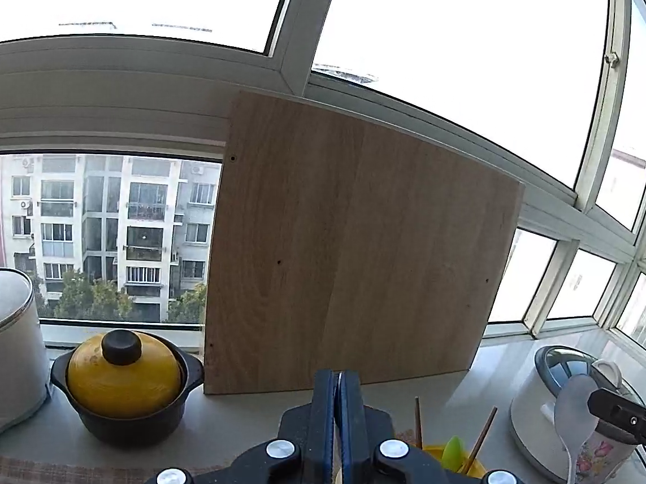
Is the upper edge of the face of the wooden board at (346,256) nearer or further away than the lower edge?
Nearer.
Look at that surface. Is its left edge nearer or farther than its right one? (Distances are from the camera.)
Nearer.
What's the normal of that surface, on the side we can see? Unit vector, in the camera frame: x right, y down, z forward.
[0.39, 0.24, -0.89]
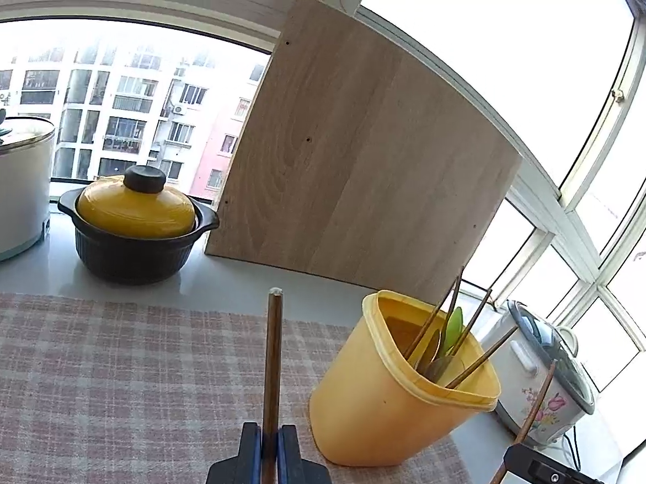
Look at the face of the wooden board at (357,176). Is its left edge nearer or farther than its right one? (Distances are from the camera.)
Nearer.
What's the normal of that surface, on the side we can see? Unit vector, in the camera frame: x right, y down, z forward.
[0.40, 0.42, -0.81]
